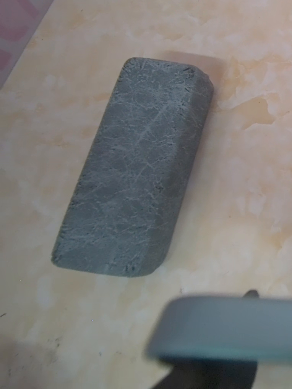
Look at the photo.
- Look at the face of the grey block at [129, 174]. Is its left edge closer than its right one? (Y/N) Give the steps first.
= Normal (right, down, forward): (-0.59, -0.14, -0.80)
Result: N
